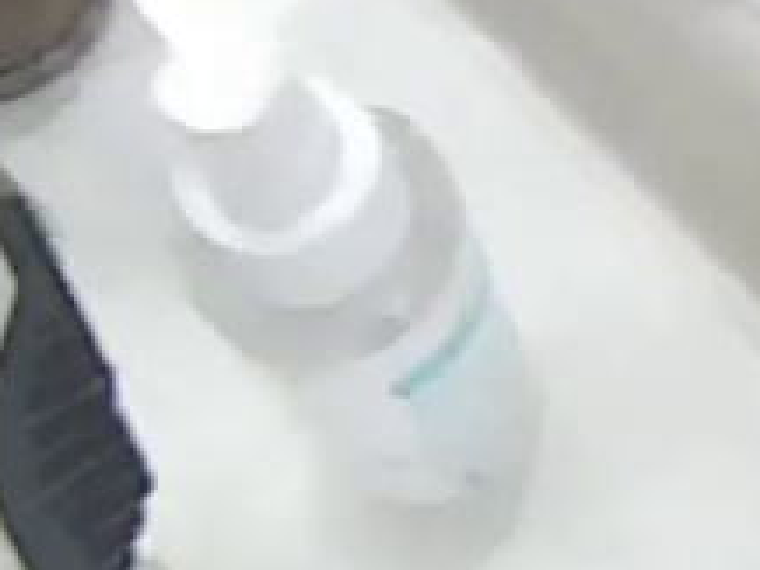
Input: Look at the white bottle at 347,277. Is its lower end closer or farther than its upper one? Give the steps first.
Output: Ends: lower 486,502; upper 204,45
Axis, upper to lower (right, down, forward): x=0.27, y=0.48, z=0.84
Result: Farther
